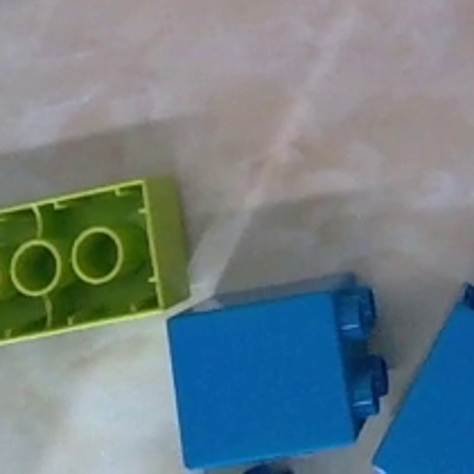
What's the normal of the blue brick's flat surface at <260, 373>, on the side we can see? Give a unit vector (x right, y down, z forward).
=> x=-0.28, y=0.09, z=-0.96
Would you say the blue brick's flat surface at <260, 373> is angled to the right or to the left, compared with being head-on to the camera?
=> left
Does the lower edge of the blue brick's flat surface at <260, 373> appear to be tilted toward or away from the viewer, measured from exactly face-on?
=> away
